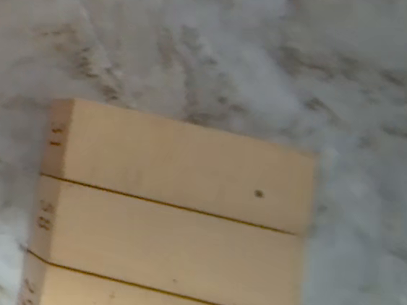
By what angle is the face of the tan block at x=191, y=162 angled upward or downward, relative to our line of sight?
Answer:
5 deg down
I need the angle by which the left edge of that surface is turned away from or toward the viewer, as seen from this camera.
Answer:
38 deg toward
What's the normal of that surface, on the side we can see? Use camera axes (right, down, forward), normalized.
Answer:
[0.62, 0.06, -0.78]
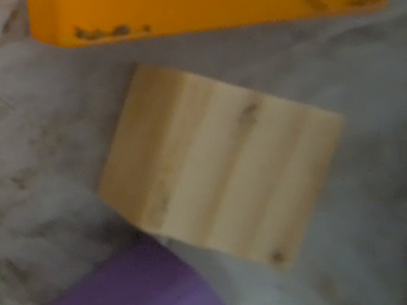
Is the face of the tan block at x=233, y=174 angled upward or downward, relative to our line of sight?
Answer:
down
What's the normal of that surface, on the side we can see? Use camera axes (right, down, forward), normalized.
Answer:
[0.60, 0.29, -0.75]
